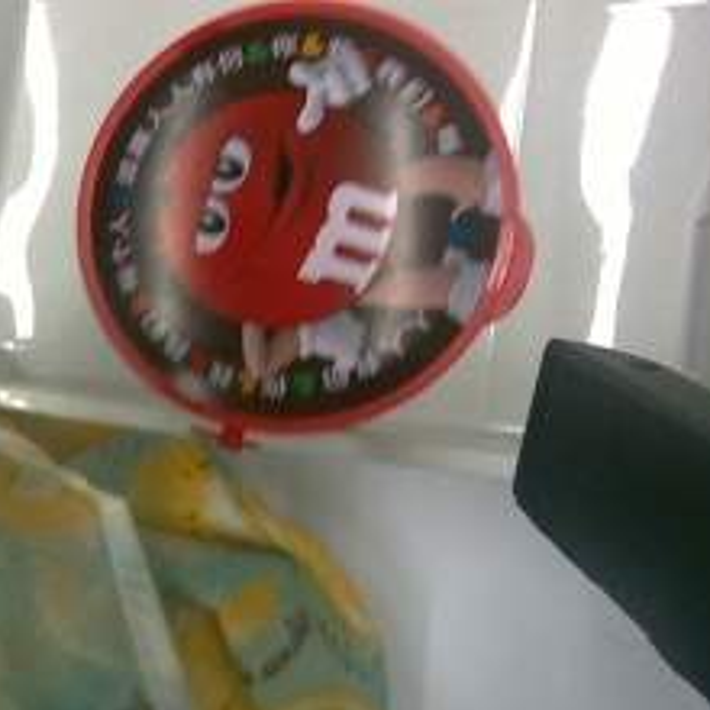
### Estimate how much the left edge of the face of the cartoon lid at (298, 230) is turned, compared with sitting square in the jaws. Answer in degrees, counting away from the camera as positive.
13

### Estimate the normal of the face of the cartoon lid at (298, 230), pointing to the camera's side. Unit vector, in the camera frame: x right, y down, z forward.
x=0.06, y=-0.04, z=-1.00

